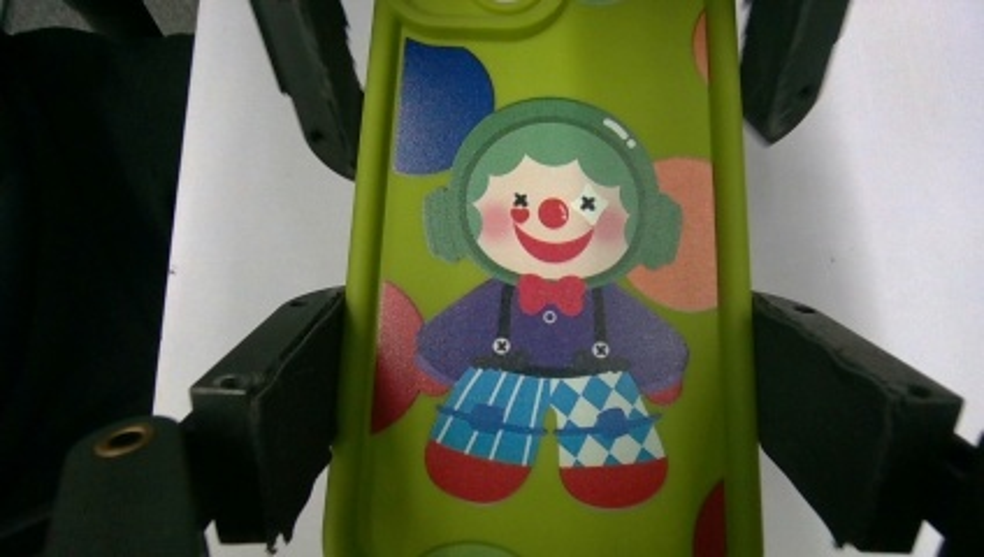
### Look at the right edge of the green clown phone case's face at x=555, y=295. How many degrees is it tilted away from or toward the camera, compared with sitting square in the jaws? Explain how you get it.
Normal (right, down, forward): (-0.02, -0.16, -0.99)
Line between the fingertips: (1.00, 0.01, 0.01)
Result: 2 deg toward the camera

